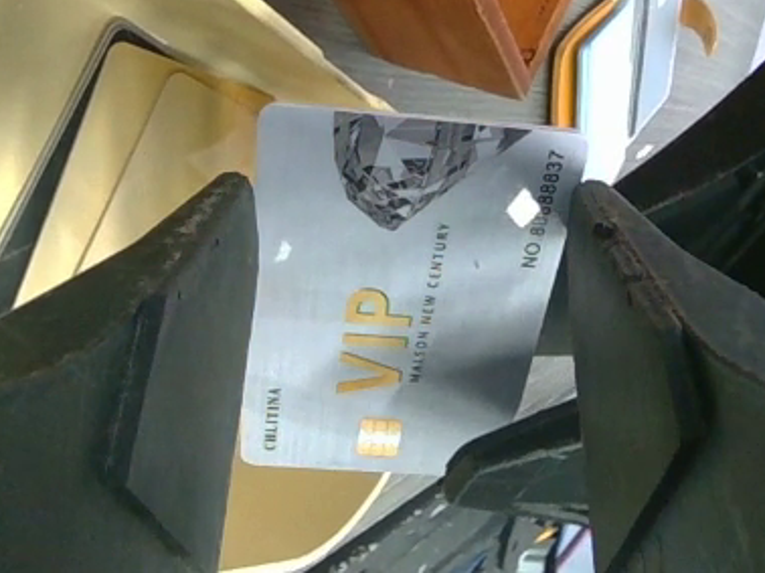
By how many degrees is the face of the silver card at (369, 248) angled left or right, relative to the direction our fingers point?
2° right
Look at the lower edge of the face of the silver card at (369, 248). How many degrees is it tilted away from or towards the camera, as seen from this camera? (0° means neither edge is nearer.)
34° away from the camera
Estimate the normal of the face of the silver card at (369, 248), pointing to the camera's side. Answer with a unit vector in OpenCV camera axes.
x=0.00, y=0.59, z=-0.81
